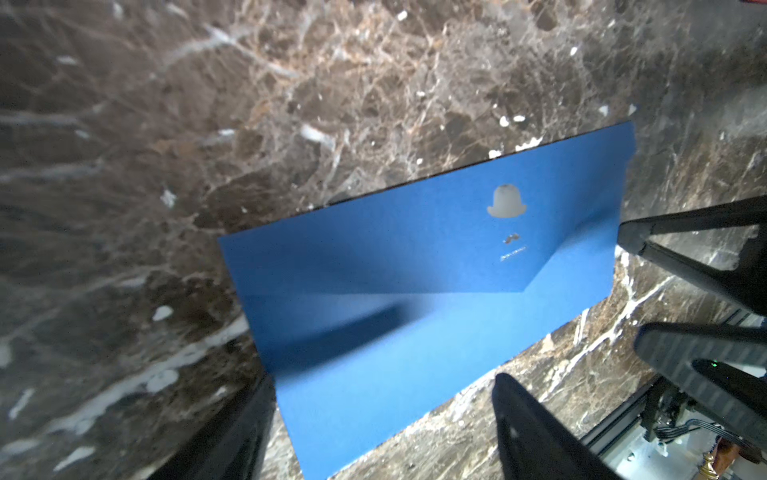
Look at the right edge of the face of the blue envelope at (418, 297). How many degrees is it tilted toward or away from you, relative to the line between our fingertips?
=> away from me by 25°
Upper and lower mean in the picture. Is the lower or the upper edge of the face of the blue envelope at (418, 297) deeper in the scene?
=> the lower edge
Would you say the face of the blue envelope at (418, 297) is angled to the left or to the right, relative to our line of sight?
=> to the right
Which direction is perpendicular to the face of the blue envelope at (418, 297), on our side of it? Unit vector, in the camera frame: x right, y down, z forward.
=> [0.45, 0.27, -0.85]
